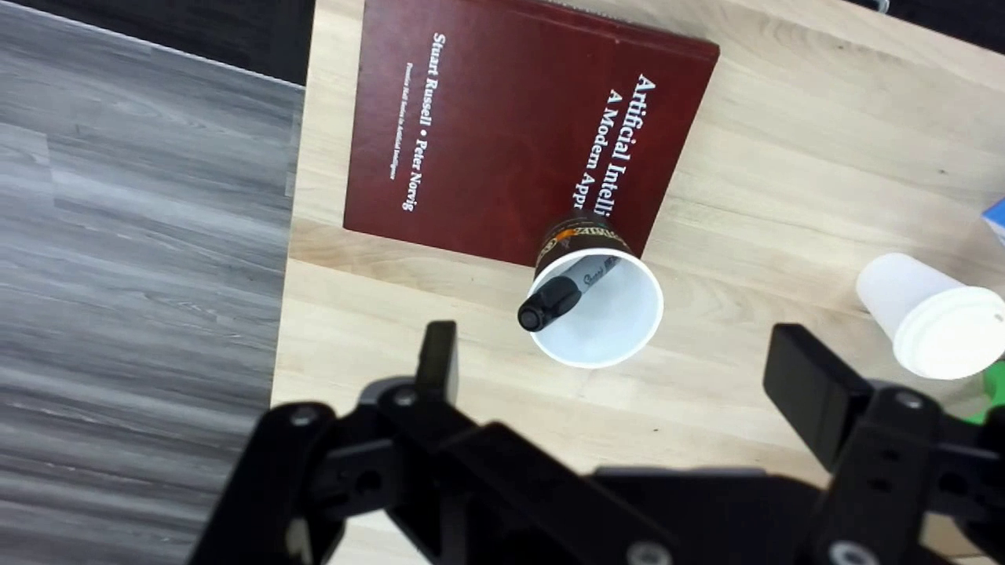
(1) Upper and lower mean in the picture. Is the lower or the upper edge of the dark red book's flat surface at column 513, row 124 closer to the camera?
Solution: The upper edge
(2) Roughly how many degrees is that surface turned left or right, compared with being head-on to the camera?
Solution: 0°
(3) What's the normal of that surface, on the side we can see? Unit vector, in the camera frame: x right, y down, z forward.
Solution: x=-0.02, y=0.48, z=-0.88
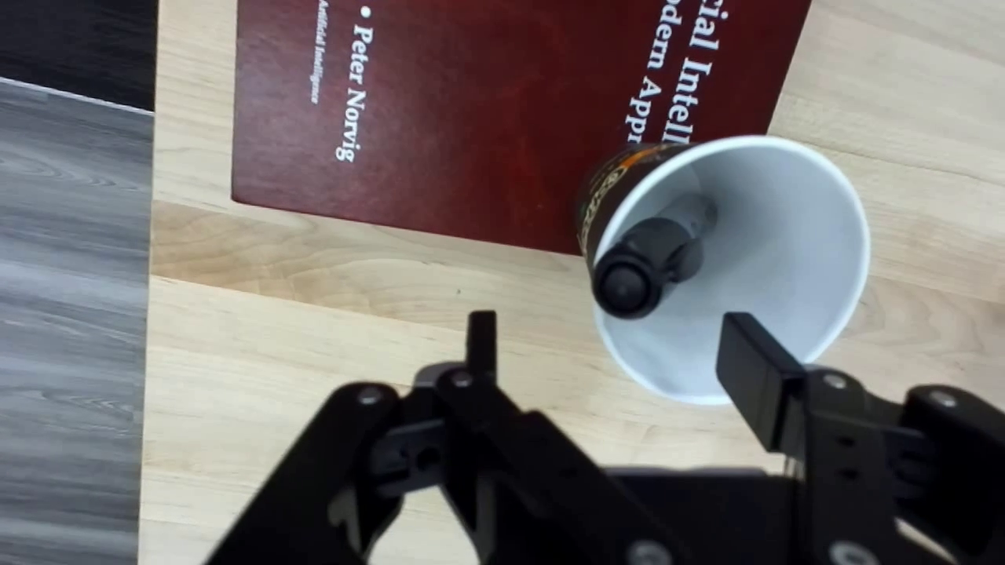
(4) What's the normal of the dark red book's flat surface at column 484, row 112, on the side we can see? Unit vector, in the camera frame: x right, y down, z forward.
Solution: x=0.07, y=0.35, z=-0.93
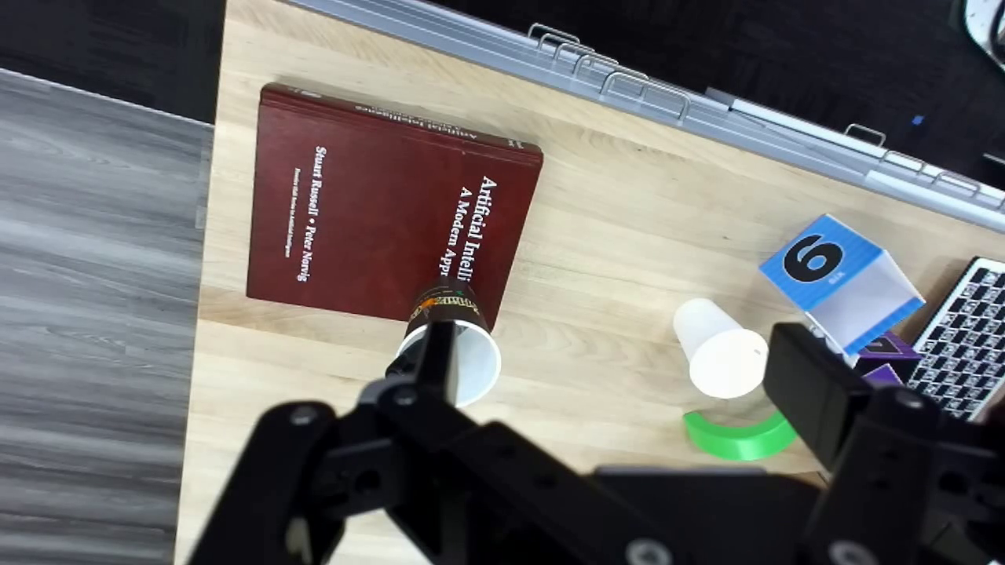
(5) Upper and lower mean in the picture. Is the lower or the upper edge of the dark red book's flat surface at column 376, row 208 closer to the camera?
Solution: The upper edge
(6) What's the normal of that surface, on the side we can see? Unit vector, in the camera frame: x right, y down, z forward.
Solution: x=0.10, y=0.47, z=-0.87
